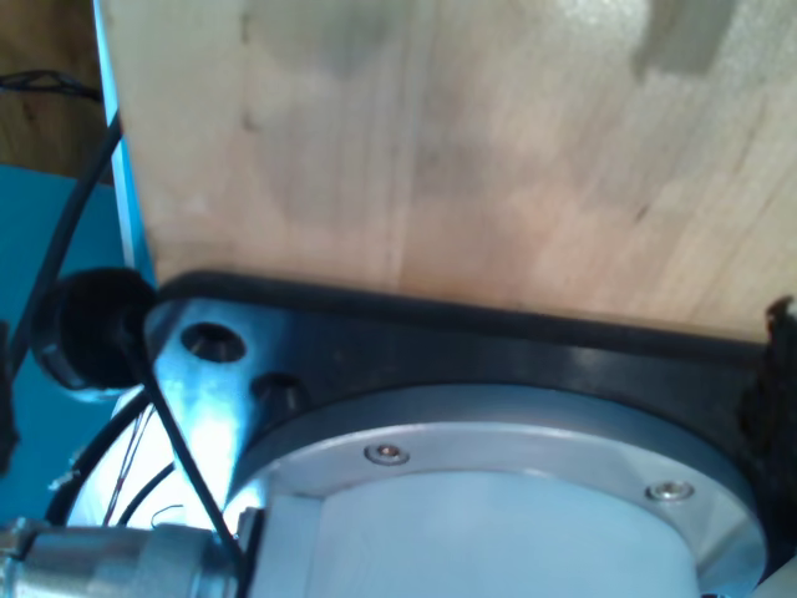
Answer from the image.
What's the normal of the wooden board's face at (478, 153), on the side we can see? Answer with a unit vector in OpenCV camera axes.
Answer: [-0.08, 0.73, -0.68]
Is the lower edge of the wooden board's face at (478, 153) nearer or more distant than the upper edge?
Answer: More distant
